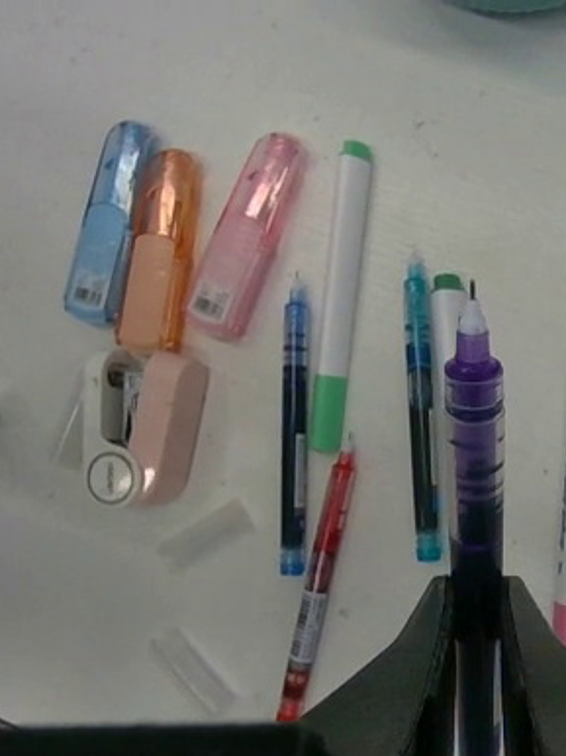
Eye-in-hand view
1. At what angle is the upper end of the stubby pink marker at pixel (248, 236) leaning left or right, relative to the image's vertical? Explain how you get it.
Ends: upper (289, 135); lower (208, 333)
Result: 22 degrees right
